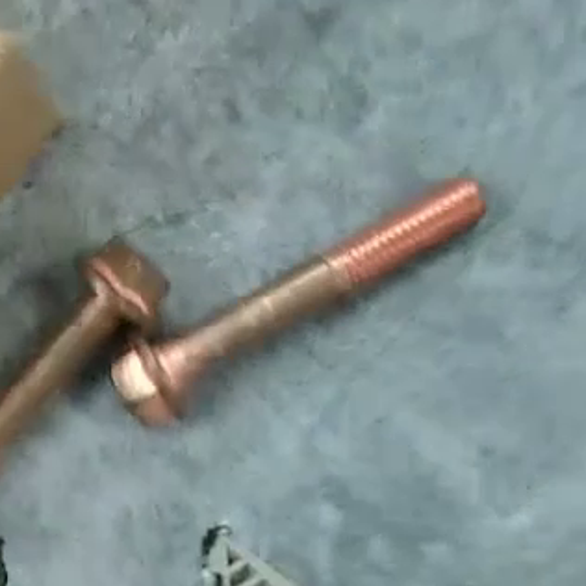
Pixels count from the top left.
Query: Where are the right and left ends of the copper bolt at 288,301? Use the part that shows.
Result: 481,190 and 122,397
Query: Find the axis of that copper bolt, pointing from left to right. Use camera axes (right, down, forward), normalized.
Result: (0.85, -0.49, 0.19)
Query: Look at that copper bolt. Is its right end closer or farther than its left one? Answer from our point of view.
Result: Farther
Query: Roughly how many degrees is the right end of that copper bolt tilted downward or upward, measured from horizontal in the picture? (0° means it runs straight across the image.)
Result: 30 degrees upward
